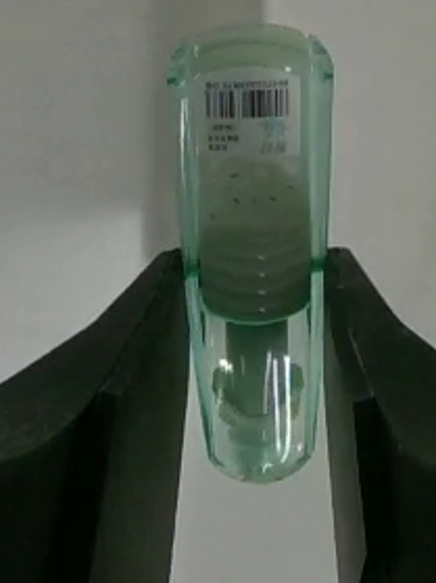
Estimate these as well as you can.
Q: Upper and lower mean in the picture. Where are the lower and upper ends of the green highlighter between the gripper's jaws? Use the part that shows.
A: <259, 481> and <255, 26>
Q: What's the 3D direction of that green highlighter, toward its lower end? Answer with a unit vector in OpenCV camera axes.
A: x=0.02, y=0.94, z=0.35
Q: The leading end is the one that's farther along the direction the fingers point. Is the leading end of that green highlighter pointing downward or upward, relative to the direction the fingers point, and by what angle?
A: 51° upward
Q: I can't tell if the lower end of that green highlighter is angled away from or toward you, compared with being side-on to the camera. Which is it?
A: away from me
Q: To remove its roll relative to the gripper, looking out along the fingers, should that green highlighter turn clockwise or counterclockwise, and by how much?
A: turn it 1° counterclockwise
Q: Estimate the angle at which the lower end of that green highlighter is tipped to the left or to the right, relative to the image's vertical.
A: 0°
